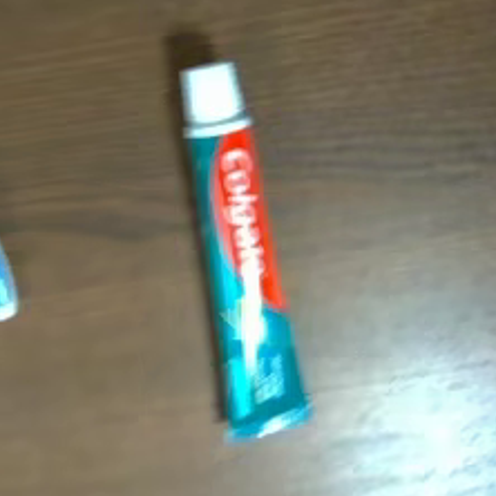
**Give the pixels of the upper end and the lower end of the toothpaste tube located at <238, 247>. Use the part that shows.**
<205, 65> and <271, 435>

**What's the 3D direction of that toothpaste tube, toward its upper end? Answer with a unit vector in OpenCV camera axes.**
x=-0.16, y=-0.93, z=-0.34

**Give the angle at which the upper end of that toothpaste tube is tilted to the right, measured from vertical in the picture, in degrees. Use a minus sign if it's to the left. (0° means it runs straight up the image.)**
-10

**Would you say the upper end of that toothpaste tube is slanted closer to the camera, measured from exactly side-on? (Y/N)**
Y

